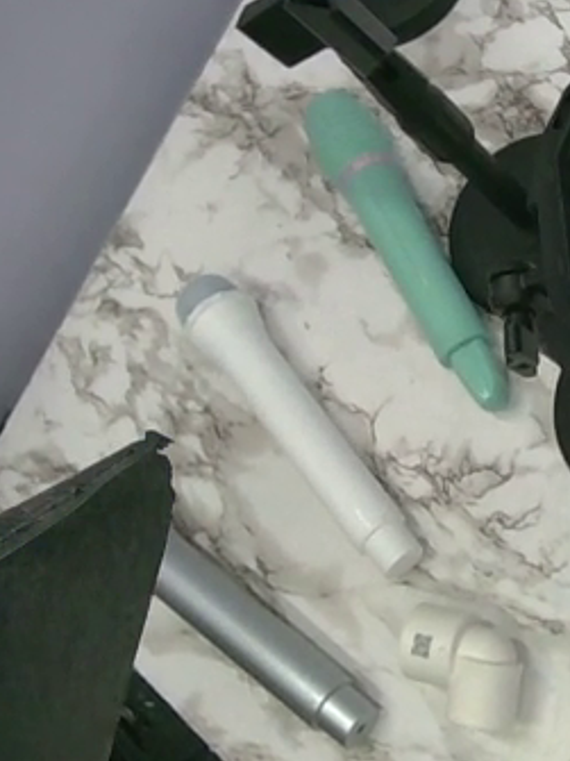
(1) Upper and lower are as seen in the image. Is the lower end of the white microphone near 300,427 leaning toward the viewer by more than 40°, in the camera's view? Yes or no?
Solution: no
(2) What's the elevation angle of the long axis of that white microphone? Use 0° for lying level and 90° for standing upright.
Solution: 5°
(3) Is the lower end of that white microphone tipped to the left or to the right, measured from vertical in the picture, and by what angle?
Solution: 37° right
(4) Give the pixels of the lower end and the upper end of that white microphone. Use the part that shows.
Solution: 408,571 and 191,280
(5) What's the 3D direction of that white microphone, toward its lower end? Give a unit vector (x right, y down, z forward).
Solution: (0.51, 0.68, -0.53)
